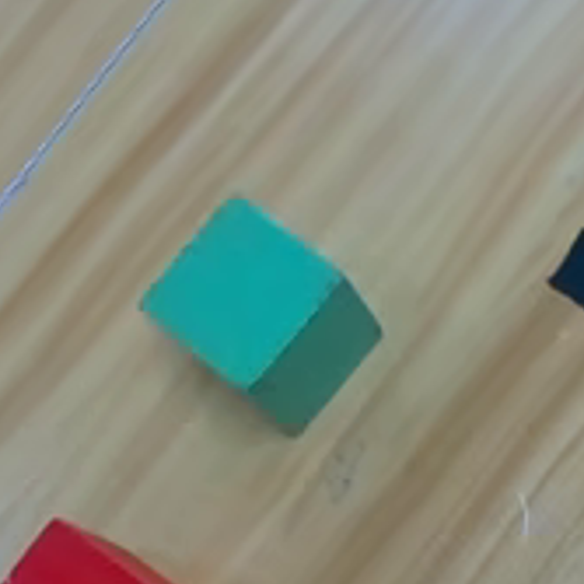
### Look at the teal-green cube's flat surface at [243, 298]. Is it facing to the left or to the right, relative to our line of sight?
to the left

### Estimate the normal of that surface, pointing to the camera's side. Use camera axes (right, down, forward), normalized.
(-0.32, -0.37, -0.87)

